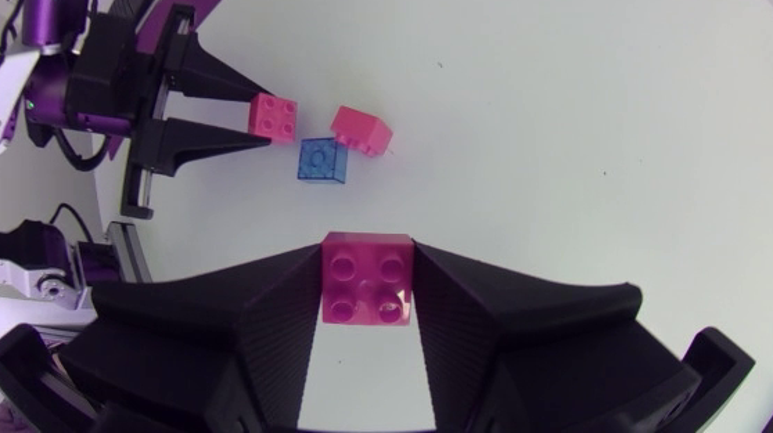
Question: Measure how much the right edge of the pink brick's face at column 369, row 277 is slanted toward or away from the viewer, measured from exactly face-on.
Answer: 3° toward.

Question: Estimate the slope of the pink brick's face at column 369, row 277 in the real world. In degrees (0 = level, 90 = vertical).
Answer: 19°.

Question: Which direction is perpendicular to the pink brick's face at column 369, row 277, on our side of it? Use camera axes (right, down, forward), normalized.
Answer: (0.01, 0.05, -1.00)

